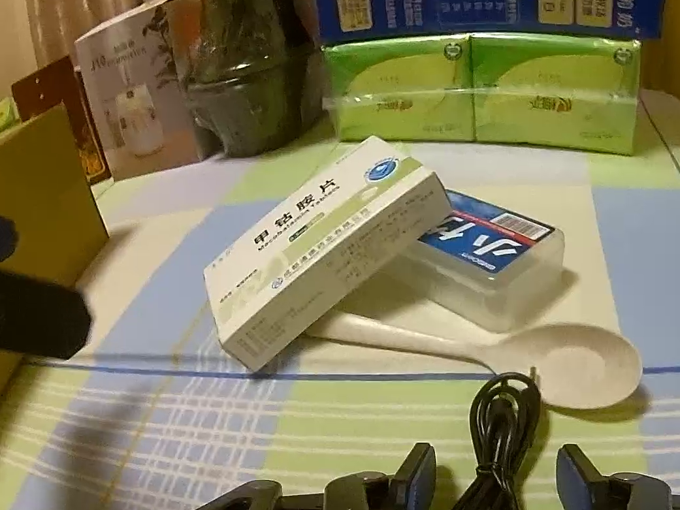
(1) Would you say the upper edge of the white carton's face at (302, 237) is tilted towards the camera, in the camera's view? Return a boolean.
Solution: false
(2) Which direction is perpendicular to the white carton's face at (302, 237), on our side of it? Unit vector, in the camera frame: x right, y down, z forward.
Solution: [-0.51, -0.65, -0.56]
